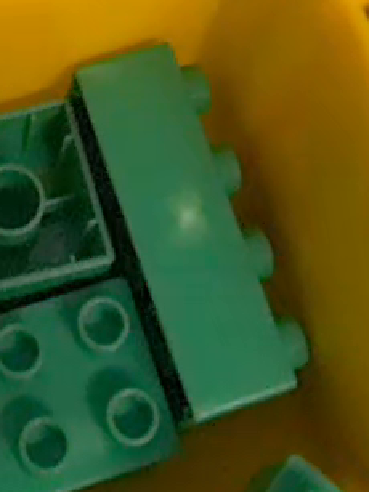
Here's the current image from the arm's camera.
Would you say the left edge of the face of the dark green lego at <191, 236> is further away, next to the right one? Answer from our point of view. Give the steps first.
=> Normal (right, down, forward): (0.18, -0.25, -0.95)
Result: Nope.
